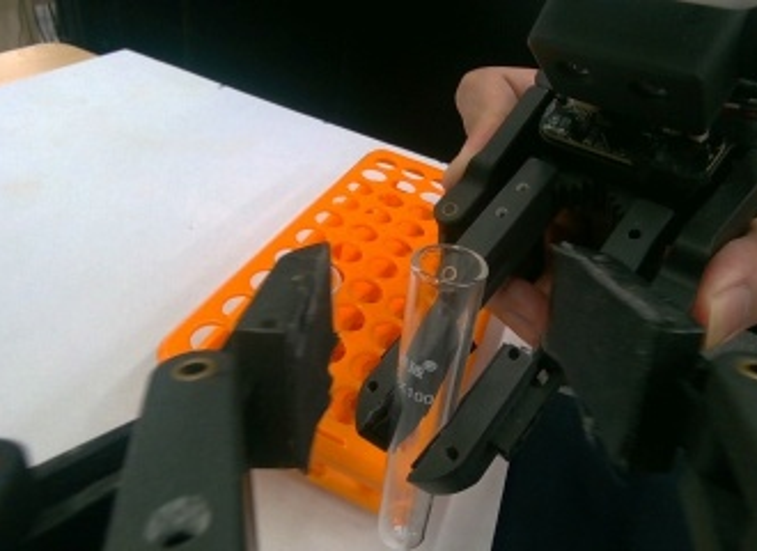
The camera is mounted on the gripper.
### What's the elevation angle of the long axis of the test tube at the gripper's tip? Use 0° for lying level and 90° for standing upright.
78°

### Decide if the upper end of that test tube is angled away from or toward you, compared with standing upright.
away from me

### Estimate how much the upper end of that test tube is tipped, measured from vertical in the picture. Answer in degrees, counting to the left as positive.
-13

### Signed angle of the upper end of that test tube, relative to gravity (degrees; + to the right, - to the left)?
-7

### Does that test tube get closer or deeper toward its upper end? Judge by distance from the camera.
closer

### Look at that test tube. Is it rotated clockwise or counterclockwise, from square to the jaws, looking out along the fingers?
clockwise

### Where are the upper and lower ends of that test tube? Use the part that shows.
(458, 246) and (388, 546)

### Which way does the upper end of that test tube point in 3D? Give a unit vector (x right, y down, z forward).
x=0.13, y=-0.87, z=-0.48

